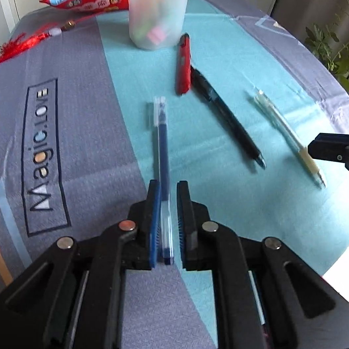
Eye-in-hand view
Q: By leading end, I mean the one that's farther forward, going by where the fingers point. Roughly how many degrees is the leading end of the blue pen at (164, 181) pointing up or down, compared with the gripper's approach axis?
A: 40° up
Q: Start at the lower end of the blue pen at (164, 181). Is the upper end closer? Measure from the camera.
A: No
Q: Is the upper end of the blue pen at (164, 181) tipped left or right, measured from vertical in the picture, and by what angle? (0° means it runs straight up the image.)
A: 3° left
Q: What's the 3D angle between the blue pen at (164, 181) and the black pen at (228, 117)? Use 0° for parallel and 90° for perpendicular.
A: 23°
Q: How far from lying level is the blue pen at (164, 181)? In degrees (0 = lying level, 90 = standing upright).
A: 1°
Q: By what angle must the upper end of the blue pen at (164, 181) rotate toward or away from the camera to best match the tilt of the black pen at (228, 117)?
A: Turn it 5° toward the camera
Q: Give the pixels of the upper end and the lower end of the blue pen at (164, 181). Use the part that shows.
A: (160, 96) and (169, 264)
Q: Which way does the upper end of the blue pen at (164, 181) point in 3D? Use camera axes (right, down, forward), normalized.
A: [-0.07, -0.92, 0.39]
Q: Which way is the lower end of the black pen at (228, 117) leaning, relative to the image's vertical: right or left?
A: Right
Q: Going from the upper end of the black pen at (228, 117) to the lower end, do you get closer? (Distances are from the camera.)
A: Yes
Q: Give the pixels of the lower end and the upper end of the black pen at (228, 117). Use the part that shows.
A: (264, 168) and (189, 68)
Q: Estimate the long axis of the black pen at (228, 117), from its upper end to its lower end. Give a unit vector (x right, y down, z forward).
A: [0.45, 0.84, -0.29]
